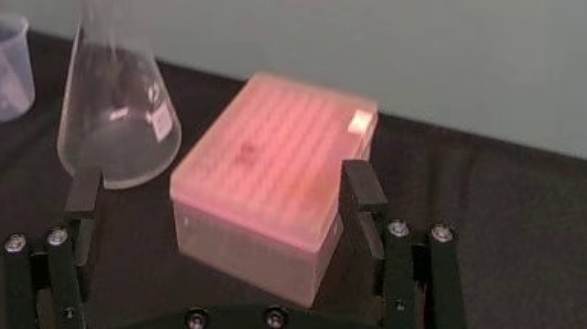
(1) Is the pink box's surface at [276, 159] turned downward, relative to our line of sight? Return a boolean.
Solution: False
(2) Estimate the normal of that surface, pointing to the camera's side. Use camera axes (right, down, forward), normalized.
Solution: [0.06, -0.73, -0.68]
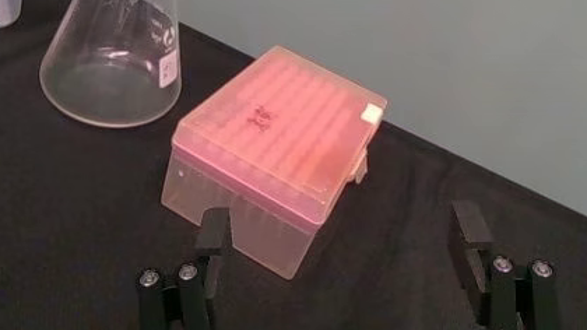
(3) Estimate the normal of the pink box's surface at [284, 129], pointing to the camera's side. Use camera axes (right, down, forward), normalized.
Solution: [0.30, -0.70, -0.65]
